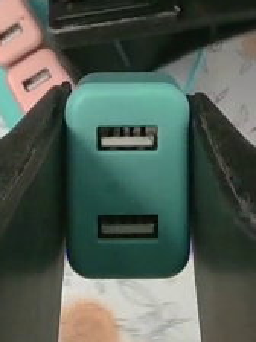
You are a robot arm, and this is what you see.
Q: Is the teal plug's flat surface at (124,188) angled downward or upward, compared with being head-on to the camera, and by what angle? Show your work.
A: Normal (right, down, forward): x=0.01, y=0.24, z=-0.97
Result: 15° down
